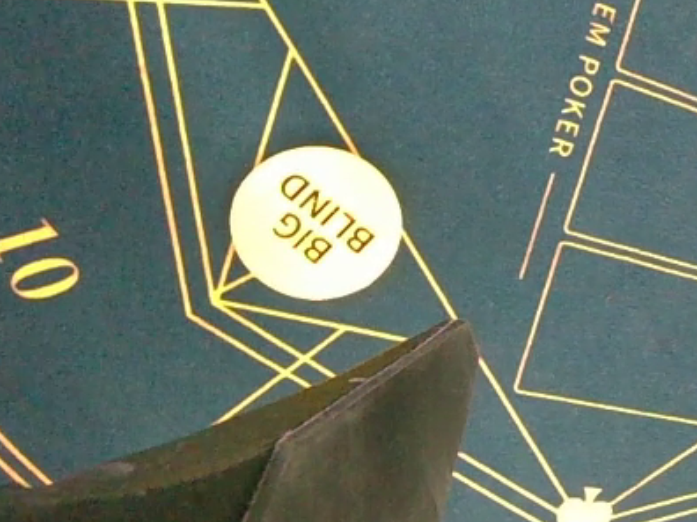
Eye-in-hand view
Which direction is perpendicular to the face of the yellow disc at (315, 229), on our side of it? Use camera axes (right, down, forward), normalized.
x=-0.05, y=0.18, z=-0.98
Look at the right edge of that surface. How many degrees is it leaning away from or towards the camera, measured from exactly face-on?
towards the camera by 5°
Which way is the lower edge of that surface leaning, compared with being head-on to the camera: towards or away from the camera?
away from the camera
